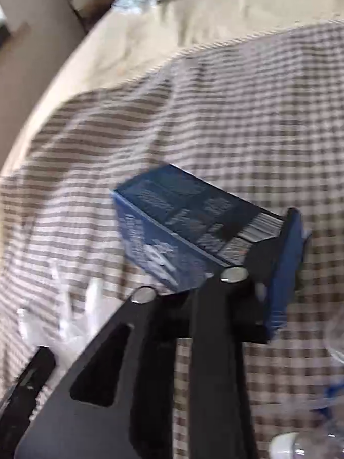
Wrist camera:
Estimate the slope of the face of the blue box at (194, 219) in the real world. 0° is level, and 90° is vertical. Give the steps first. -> Normal (right, down, forward): x=-0.21, y=-0.69, z=-0.69
Up: x=-0.59, y=-0.38, z=-0.72
Result: 28°
